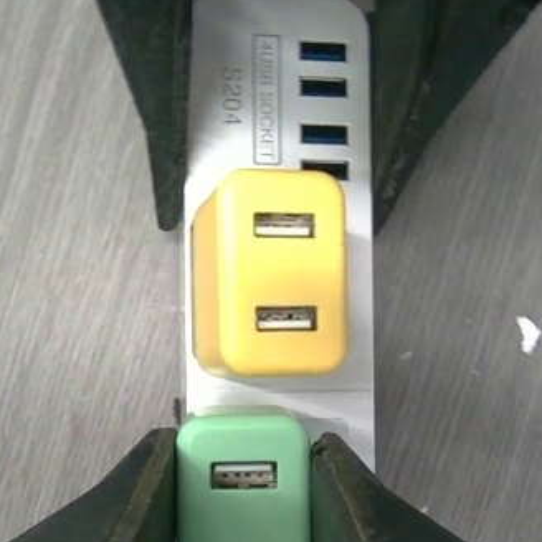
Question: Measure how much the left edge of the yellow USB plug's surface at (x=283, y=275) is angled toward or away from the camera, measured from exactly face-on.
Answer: 12° toward the camera

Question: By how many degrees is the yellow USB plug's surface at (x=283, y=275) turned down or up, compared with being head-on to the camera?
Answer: 8° up

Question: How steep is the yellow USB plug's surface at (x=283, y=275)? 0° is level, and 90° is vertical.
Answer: 10°

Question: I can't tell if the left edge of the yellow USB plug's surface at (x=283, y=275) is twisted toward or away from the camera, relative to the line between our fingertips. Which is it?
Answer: Toward the camera

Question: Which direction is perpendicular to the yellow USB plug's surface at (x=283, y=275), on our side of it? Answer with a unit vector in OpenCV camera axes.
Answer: x=0.18, y=-0.14, z=-0.97

